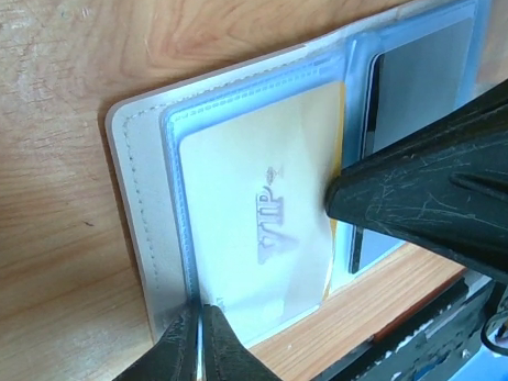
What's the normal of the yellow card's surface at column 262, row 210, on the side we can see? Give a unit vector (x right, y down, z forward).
(0.62, 0.35, -0.70)
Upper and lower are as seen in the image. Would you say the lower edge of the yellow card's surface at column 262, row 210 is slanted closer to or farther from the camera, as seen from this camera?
Farther from the camera
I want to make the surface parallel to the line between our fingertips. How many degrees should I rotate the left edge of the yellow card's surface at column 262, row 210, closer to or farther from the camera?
Turn it farther from the camera by 33°
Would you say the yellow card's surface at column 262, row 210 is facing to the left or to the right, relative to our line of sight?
To the right
